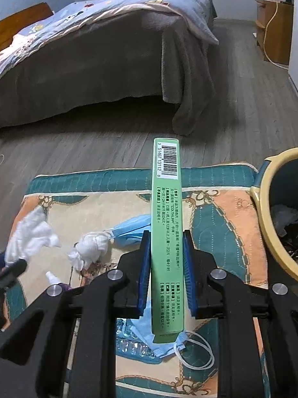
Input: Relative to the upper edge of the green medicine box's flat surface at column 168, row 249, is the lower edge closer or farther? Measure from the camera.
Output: Closer.
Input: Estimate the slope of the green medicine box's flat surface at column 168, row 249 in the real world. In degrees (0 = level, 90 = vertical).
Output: 19°.
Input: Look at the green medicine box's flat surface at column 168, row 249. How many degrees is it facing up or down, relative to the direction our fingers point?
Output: 42° up.
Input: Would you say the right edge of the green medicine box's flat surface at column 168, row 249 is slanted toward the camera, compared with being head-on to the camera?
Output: No.
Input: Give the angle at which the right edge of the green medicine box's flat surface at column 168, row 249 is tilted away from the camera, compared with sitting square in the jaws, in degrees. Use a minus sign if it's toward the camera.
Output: 9
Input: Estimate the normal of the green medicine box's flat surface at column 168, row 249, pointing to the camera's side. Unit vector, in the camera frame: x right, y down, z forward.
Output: (0.09, -0.41, -0.91)
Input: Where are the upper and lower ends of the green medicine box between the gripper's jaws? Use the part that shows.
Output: column 166, row 138 and column 168, row 343
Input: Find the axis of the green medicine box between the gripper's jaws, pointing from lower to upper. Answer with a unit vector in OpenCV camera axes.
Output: (0.03, -0.91, 0.41)
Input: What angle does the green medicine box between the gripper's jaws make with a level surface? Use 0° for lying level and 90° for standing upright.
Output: 6°.
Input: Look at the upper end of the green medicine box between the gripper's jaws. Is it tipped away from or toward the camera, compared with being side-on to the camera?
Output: Away.
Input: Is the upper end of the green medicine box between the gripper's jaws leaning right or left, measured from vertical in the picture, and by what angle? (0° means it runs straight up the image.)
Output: 1° left.
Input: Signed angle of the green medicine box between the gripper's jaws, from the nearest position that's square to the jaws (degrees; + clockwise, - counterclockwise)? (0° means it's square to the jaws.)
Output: -1
